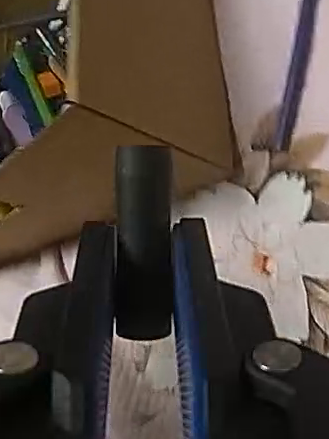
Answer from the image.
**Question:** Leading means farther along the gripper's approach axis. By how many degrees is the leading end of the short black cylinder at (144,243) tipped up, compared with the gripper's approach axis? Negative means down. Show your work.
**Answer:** Ends: upper (144,145); lower (145,341)
Axis, lower to upper (right, down, forward): x=-0.01, y=-1.00, z=0.03
Fingers: x=-0.04, y=-0.47, z=0.88
Result: 60

